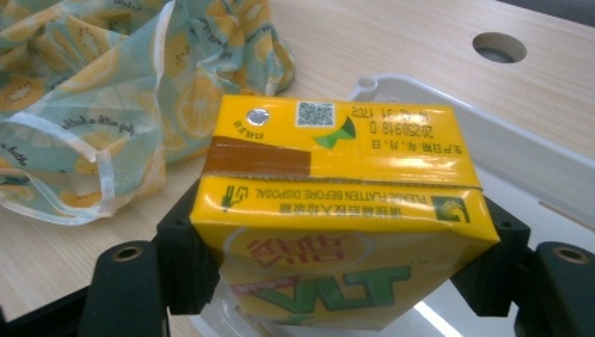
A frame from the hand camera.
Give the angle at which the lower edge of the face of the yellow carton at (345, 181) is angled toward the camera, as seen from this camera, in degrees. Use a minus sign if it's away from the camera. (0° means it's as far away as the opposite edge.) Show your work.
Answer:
Normal (right, down, forward): [0.01, -0.53, -0.85]
Result: 30
